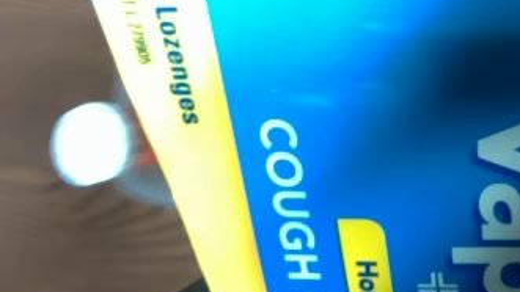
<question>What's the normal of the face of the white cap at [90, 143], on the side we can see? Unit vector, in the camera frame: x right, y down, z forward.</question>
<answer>[-0.62, 0.08, -0.78]</answer>
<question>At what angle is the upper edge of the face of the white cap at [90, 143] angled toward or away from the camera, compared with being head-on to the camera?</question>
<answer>6° toward the camera.</answer>
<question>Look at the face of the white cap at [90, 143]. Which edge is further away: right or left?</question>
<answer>The left edge.</answer>
